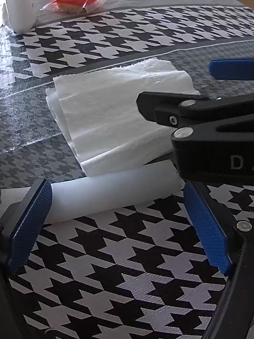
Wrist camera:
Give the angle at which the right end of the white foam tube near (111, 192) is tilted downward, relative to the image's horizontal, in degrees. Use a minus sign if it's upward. -14
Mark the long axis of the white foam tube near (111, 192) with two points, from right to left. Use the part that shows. (180, 173) and (42, 206)
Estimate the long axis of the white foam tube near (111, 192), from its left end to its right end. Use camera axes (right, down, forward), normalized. x=0.95, y=-0.23, z=0.18
